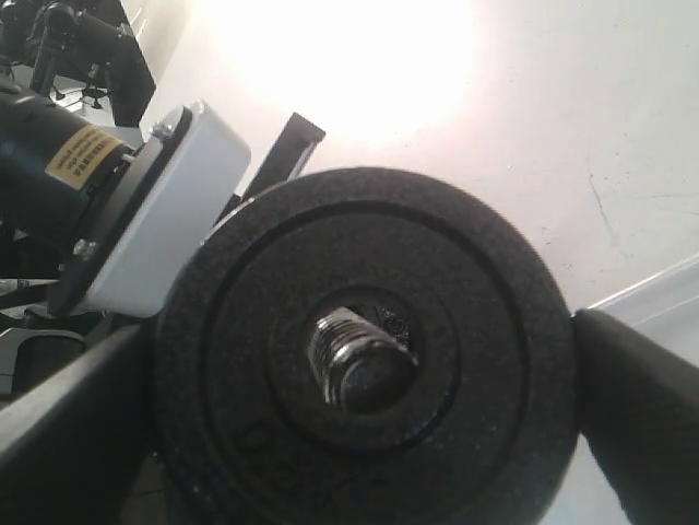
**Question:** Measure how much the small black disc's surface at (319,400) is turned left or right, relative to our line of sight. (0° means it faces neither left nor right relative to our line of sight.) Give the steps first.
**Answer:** Normal (right, down, forward): [0.05, -0.17, -0.98]
Result: 0°

